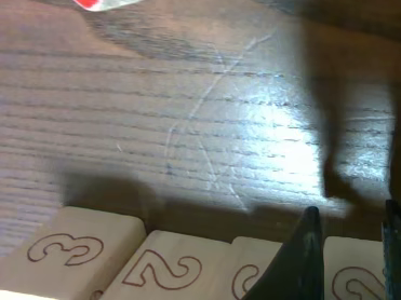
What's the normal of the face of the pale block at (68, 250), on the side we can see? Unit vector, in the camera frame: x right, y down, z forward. [-0.14, -0.82, -0.56]
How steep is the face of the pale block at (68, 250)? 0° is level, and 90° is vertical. 88°.
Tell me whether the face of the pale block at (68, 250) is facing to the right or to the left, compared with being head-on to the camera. Left.
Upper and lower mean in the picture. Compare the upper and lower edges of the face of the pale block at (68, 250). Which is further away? Upper.
